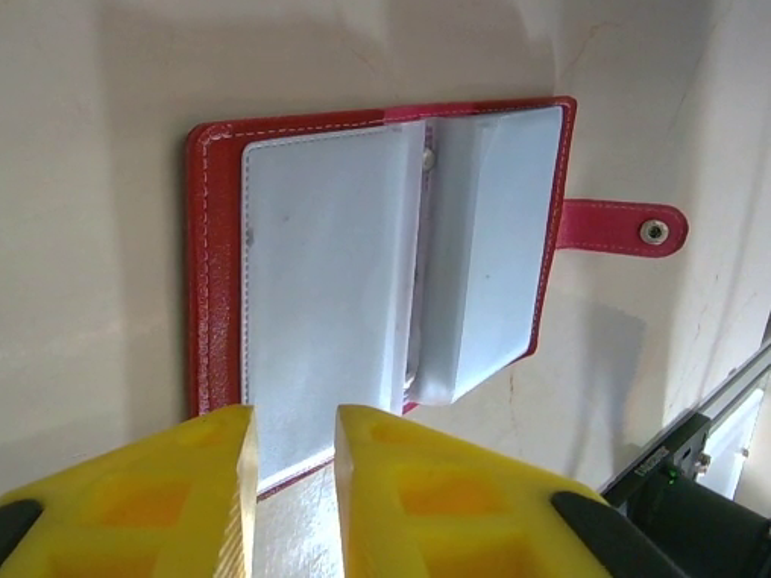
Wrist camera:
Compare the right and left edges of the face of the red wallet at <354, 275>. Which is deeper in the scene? the right edge
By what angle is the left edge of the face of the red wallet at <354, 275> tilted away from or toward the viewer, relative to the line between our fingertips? toward the viewer by 36 degrees
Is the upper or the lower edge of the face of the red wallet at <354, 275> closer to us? the upper edge
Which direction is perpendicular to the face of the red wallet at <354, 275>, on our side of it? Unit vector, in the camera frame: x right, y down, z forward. x=0.70, y=0.33, z=-0.63
